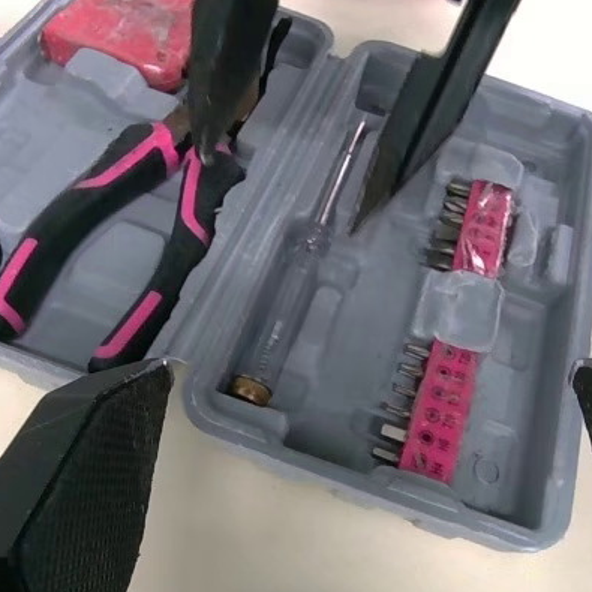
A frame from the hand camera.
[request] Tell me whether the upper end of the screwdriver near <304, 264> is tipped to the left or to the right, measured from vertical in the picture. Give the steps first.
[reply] Ends: upper <362, 119>; lower <250, 402>
Result: Right.
